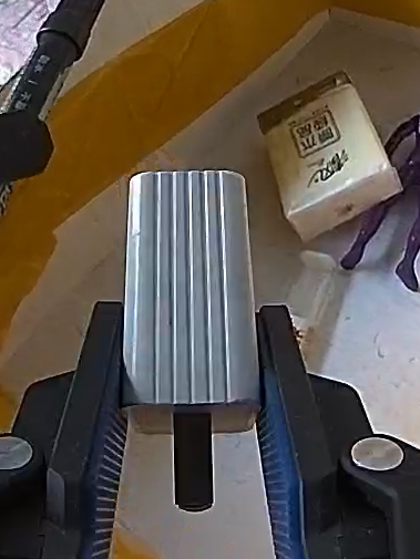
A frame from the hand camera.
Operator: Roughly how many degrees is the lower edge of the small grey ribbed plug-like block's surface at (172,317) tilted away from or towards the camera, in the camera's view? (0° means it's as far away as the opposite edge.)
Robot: towards the camera by 20°
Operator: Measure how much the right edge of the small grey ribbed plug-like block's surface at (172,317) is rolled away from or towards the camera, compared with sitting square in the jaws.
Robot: towards the camera by 3°
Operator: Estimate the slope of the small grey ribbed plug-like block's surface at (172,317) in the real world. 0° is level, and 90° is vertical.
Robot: 16°
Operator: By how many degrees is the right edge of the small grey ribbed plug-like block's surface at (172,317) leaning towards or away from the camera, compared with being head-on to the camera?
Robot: towards the camera by 4°
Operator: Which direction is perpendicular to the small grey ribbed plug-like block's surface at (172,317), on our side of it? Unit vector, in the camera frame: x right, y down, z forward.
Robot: x=-0.02, y=-0.39, z=-0.92
